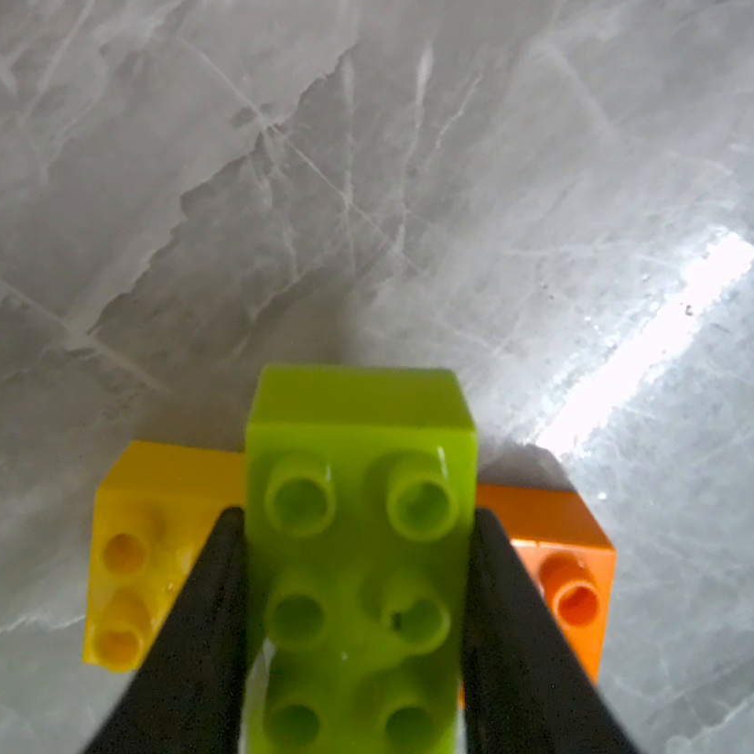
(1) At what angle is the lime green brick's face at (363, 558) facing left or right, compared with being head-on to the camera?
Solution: 2 degrees right
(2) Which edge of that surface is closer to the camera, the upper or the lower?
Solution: upper
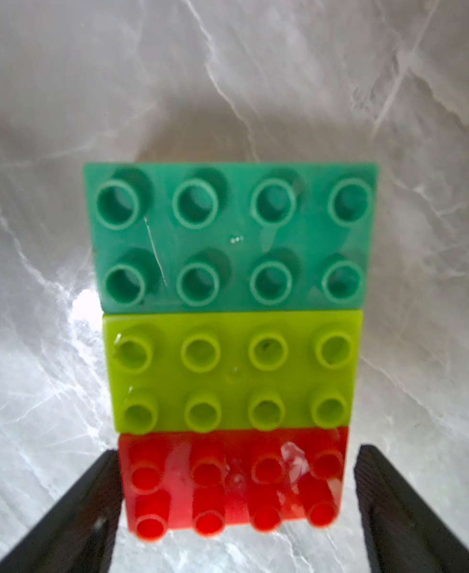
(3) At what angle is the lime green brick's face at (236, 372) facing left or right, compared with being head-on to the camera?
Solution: 4 degrees right
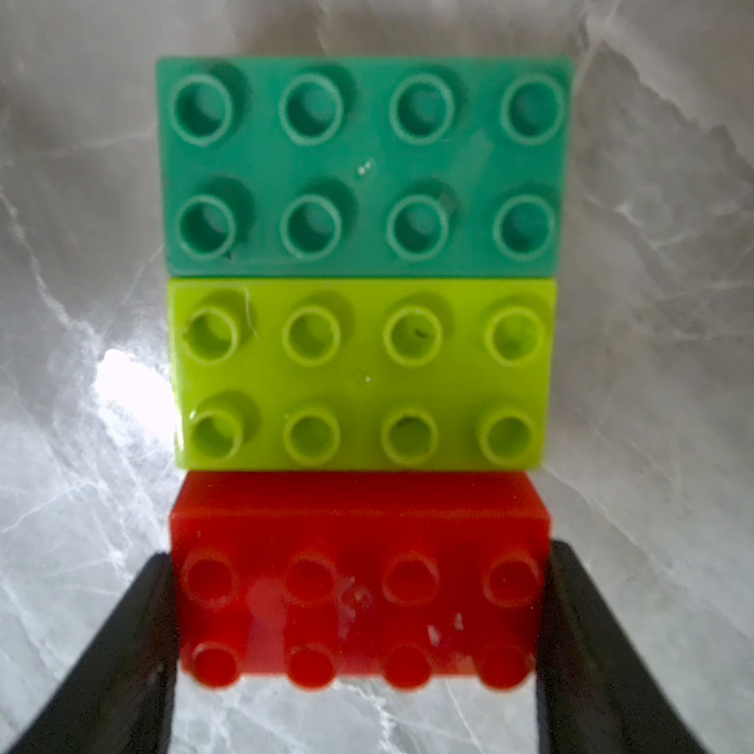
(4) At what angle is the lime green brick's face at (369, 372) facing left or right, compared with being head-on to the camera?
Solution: 5 degrees right
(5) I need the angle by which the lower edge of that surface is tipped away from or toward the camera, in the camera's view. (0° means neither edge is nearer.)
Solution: 18 degrees away
